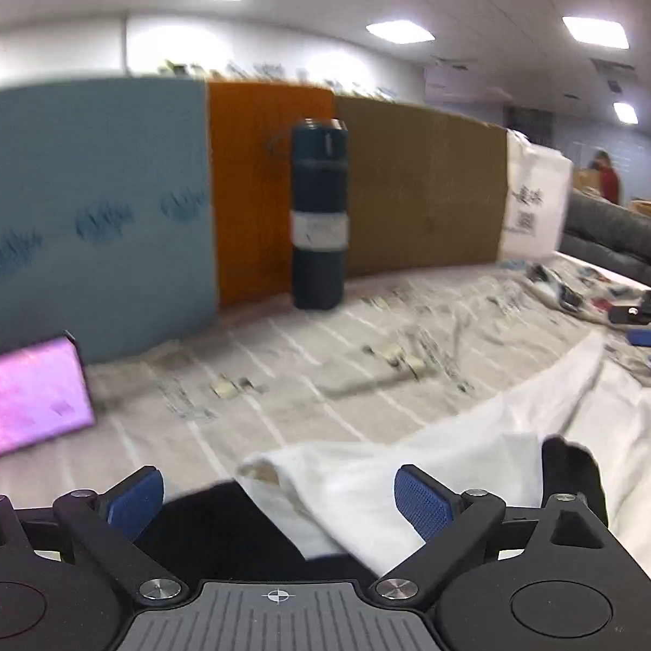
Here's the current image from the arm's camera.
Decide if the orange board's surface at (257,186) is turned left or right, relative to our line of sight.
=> Right
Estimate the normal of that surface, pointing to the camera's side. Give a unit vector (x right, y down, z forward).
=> x=0.60, y=0.32, z=-0.73
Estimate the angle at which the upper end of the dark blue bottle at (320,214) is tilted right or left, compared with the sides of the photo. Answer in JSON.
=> {"direction": "none", "degrees": 0}
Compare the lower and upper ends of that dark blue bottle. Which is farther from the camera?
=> Lower
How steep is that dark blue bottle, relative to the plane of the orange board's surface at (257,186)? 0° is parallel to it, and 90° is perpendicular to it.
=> 1°
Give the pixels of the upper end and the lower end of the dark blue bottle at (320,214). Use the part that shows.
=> (320,119) and (319,309)
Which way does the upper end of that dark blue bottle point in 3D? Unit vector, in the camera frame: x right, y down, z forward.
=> x=0.03, y=-0.91, z=-0.41
